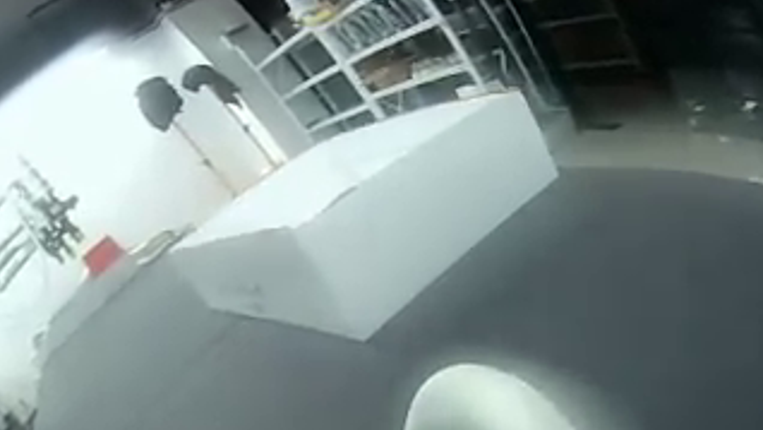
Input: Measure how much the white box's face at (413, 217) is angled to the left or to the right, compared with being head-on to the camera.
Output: 39° to the right.
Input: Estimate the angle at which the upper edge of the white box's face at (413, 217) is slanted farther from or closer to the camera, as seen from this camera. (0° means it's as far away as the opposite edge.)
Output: 4° farther from the camera.
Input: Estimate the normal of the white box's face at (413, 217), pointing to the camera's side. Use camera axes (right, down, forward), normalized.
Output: x=0.57, y=-0.07, z=-0.82
